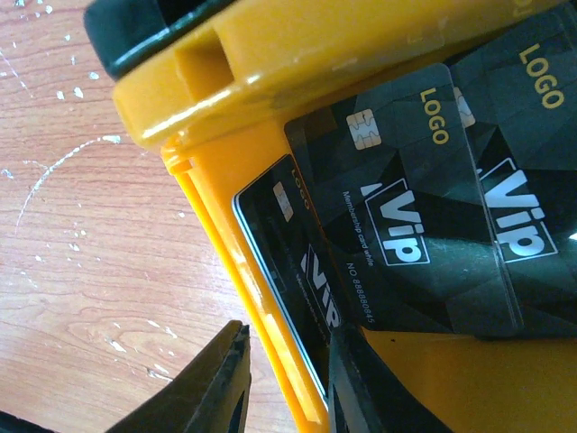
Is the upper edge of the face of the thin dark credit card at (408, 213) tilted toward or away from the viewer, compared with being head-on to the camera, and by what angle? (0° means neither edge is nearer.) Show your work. Normal (right, down, forward): [-0.36, 0.36, -0.86]
Result: Toward by 21°.
